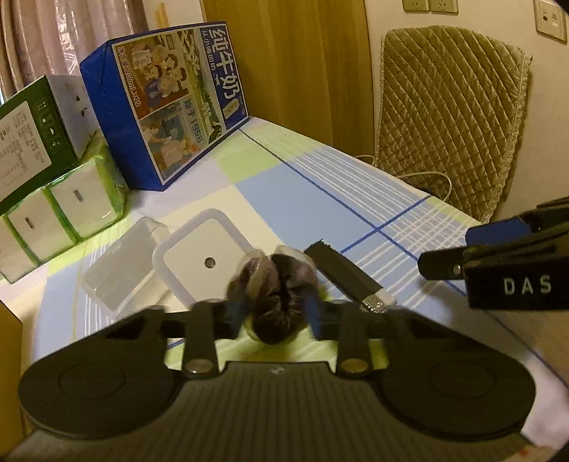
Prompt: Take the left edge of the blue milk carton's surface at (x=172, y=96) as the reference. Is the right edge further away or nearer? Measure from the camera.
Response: Further away.

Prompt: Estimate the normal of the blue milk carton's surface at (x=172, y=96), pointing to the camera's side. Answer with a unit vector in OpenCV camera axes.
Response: [0.92, 0.12, -0.38]

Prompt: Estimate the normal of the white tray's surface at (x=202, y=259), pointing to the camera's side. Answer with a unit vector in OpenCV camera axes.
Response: [0.39, -0.30, -0.87]

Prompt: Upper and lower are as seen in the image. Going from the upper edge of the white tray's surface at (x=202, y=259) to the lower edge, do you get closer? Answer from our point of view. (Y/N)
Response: Y

